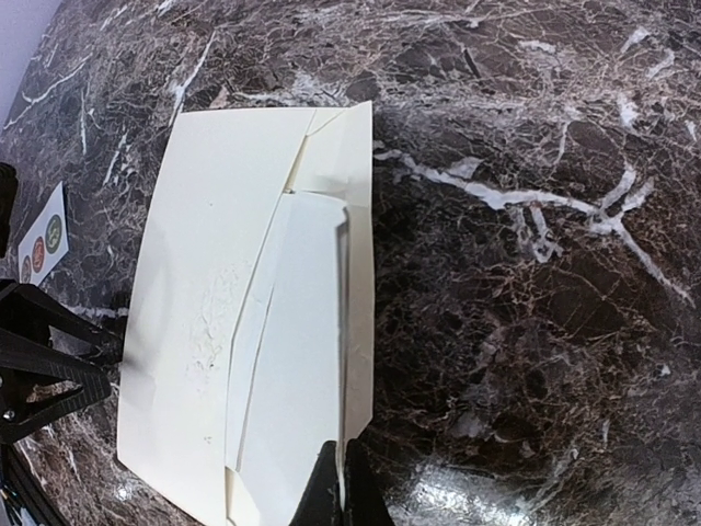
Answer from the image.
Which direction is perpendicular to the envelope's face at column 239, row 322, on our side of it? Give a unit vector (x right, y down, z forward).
x=-0.38, y=-0.13, z=-0.91
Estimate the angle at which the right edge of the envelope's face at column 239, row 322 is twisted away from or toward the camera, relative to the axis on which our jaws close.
Toward the camera by 23°.
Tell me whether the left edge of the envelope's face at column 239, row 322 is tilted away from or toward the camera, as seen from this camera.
Away from the camera.
